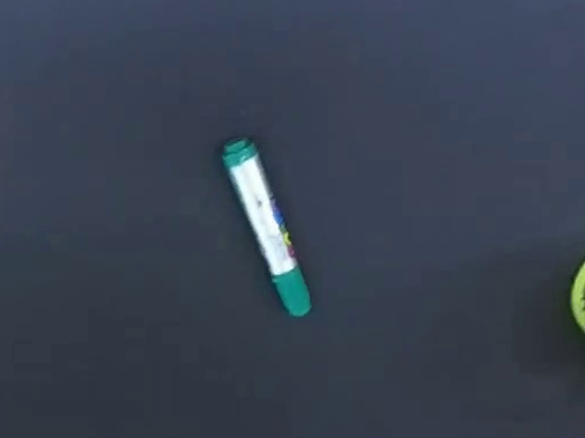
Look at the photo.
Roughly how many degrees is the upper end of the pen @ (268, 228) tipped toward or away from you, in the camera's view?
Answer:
22° toward
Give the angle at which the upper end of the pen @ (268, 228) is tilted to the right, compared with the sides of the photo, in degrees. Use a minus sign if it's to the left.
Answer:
-22
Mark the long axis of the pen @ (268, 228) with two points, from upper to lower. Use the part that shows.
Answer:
(233, 140) and (303, 315)
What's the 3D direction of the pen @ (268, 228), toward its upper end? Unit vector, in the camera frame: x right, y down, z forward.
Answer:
[-0.34, -0.86, -0.37]
